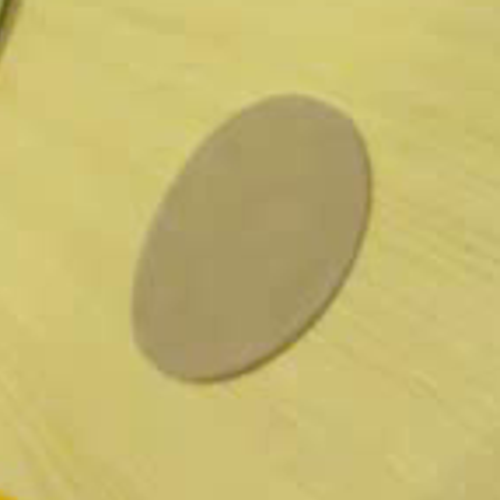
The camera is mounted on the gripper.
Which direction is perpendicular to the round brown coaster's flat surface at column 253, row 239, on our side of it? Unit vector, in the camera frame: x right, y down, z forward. [-0.68, -0.38, -0.63]
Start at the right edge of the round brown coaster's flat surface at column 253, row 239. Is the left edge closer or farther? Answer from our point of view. farther
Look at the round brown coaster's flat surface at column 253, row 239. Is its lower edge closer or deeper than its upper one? closer
